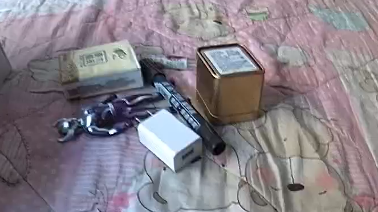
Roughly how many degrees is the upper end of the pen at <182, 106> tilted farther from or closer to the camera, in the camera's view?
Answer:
Farther by 45°.
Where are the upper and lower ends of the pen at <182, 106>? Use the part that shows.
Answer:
<140, 62> and <221, 152>
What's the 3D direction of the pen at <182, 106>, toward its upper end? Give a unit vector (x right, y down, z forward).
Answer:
(-0.50, -0.54, 0.68)
